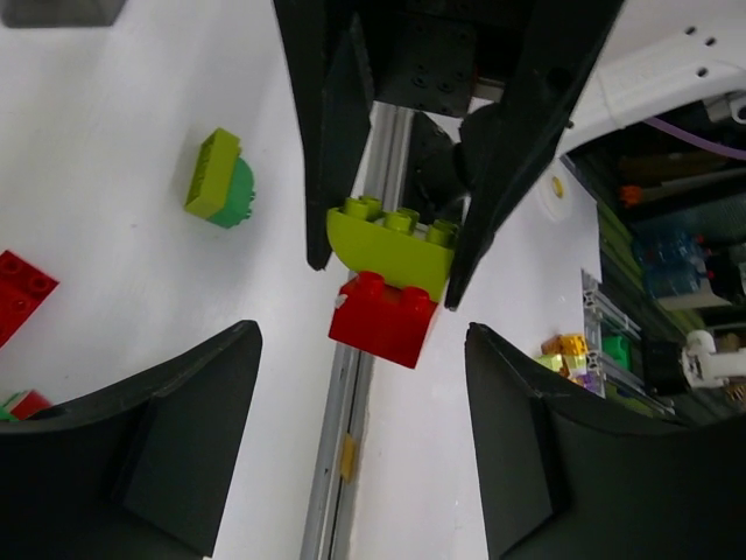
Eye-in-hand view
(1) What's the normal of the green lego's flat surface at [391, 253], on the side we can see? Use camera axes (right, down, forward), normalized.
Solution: x=-0.29, y=0.27, z=-0.92
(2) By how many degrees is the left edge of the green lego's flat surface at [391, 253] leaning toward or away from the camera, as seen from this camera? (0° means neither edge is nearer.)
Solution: 15° away
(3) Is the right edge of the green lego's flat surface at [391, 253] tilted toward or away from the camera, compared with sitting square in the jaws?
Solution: Toward
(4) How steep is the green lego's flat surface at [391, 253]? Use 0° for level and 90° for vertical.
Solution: 68°
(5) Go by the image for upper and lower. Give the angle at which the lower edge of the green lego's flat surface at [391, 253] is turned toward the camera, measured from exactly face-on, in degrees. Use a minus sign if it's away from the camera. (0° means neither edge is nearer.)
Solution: -13
